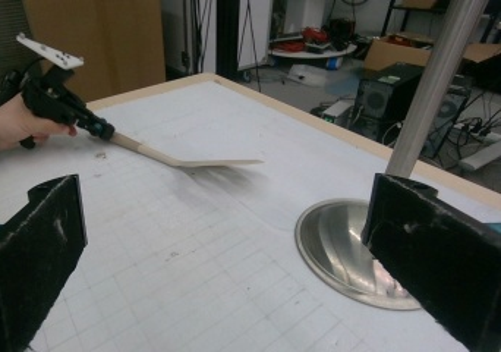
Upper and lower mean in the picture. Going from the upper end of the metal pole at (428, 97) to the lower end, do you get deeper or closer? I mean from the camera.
Deeper

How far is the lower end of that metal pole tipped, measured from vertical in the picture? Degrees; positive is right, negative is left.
-23

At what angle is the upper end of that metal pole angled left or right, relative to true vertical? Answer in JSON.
{"direction": "right", "degrees": 1}

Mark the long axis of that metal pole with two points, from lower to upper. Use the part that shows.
(396, 176) and (469, 0)

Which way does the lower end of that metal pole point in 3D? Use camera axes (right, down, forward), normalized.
(-0.09, 0.83, 0.55)

